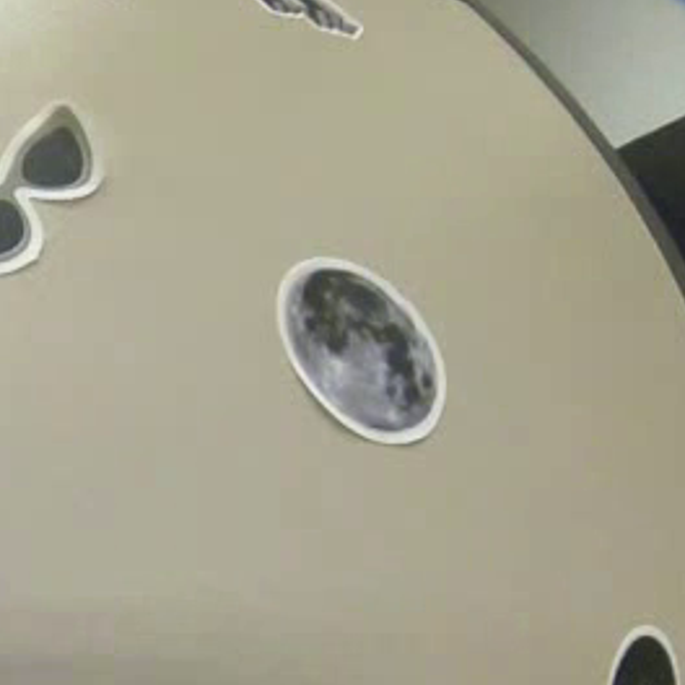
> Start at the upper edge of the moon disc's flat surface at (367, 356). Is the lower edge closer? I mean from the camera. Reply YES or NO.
YES
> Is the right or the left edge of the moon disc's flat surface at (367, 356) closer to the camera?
The left edge.
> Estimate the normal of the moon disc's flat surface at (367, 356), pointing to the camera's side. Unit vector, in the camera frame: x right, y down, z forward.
x=0.51, y=-0.37, z=-0.78
